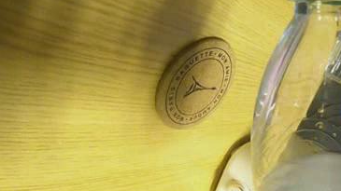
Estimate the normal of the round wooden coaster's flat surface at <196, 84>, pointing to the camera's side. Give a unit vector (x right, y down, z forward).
[0.65, 0.34, -0.68]
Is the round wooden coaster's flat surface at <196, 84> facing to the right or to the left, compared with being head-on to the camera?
right
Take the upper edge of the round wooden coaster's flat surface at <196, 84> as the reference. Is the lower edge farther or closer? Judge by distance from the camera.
farther
